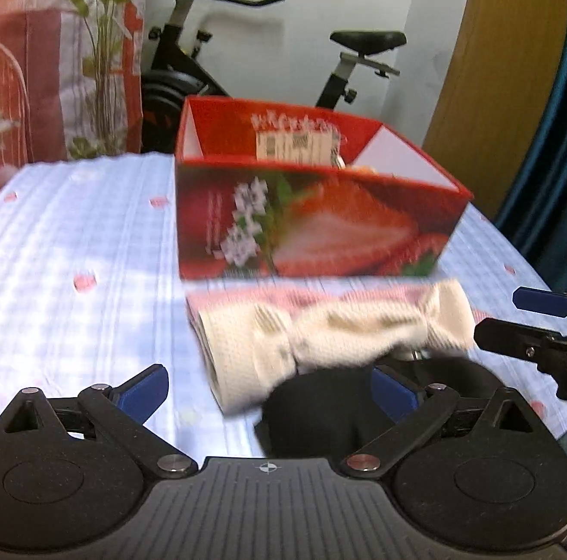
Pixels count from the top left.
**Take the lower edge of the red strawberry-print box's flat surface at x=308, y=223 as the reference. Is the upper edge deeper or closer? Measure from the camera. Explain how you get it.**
Normal (right, down, forward): (0.21, 0.70, -0.68)
Result: Closer

